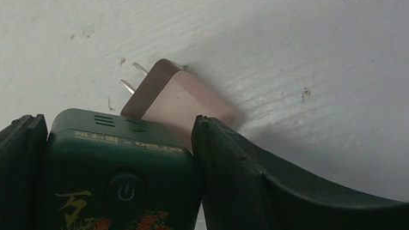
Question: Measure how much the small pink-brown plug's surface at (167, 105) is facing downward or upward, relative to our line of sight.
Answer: up by 6°

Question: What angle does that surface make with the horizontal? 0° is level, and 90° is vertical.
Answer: 2°

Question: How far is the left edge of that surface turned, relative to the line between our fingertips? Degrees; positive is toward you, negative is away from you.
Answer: -32

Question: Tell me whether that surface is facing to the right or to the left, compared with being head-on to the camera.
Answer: left

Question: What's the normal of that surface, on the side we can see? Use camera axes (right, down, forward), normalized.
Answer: x=-0.34, y=-0.07, z=-0.94

